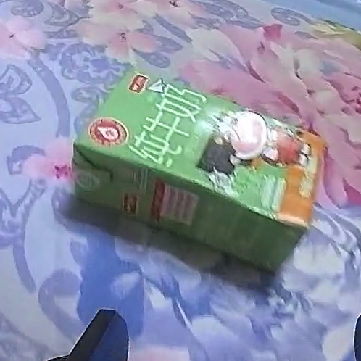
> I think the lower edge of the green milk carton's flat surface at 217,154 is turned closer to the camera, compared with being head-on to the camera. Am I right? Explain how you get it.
Normal (right, down, forward): (0.15, -0.61, -0.78)
Result: Yes.
